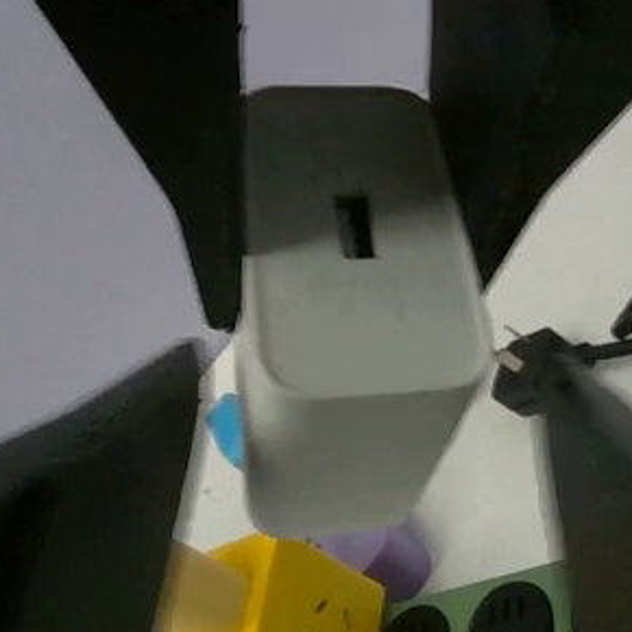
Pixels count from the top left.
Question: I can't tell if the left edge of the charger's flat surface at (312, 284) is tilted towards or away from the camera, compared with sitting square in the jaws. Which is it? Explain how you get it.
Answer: Normal (right, down, forward): (0.07, -0.52, -0.85)
Line between the fingertips: (0.99, 0.01, -0.11)
Result: towards

